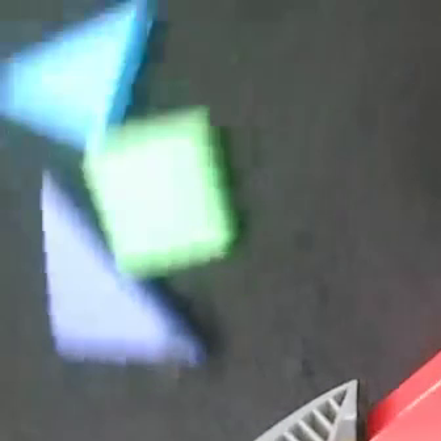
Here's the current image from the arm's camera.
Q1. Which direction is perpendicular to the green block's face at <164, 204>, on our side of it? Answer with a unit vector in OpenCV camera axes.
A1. [-0.37, 0.15, -0.92]

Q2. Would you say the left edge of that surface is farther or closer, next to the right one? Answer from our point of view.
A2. farther

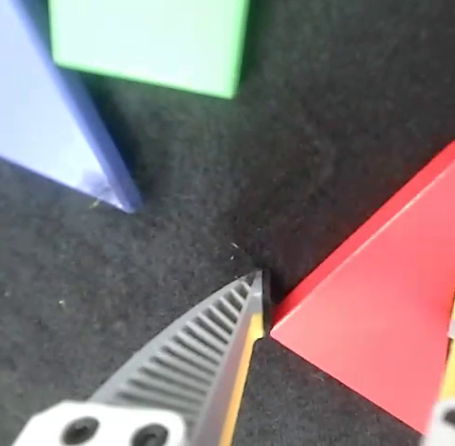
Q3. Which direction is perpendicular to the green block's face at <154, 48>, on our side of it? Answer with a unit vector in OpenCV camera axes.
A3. [-0.13, 0.47, -0.87]

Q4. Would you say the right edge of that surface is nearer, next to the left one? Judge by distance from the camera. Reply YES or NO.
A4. YES

